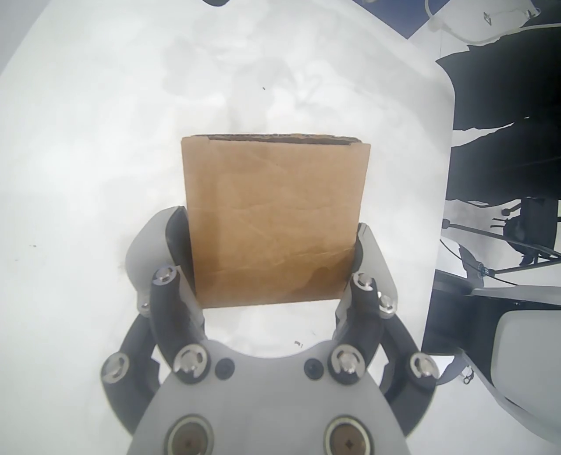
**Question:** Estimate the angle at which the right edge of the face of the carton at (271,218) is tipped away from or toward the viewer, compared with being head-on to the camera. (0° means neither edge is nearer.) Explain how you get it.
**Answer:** Normal (right, down, forward): (0.18, 0.33, -0.93)
Result: Away from the viewer by 8°.

